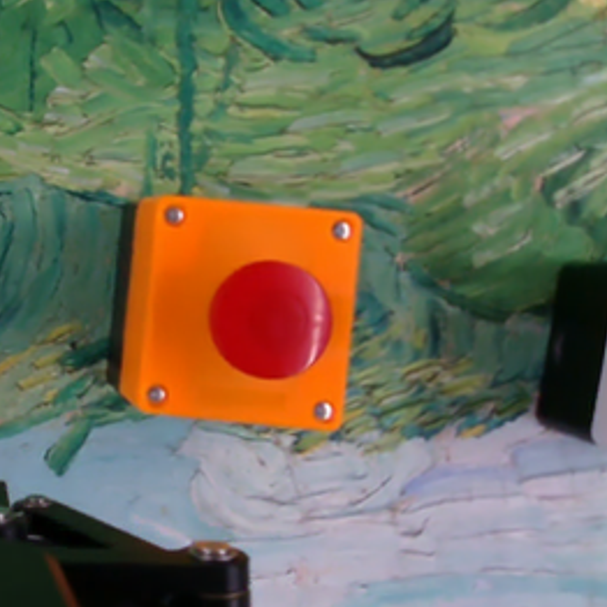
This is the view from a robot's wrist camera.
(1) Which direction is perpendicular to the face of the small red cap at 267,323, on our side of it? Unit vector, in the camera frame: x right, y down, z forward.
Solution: (0.36, 0.05, -0.93)
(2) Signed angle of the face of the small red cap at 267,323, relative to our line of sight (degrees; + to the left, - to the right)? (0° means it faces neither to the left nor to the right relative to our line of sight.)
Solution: -19
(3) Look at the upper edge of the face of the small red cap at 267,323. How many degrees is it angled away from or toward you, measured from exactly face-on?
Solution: 4 degrees toward me
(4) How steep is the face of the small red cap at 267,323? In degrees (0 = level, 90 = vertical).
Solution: 1 degree
